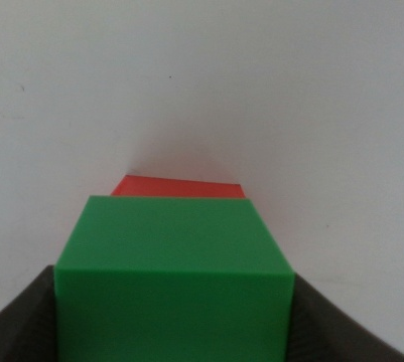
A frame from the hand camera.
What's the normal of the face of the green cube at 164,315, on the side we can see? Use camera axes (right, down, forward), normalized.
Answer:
x=0.14, y=0.18, z=-0.97
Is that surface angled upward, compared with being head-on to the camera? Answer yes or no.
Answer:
no
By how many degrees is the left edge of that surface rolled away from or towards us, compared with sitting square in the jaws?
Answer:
towards by 1 deg
